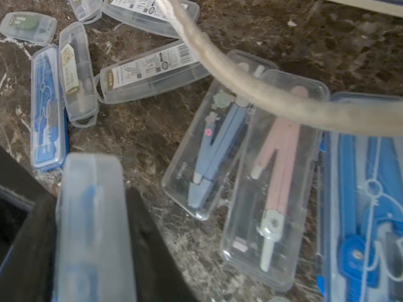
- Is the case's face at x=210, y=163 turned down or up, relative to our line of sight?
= up
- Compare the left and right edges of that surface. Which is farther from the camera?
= the left edge
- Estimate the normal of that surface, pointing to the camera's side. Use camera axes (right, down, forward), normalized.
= x=-0.27, y=-0.17, z=-0.95
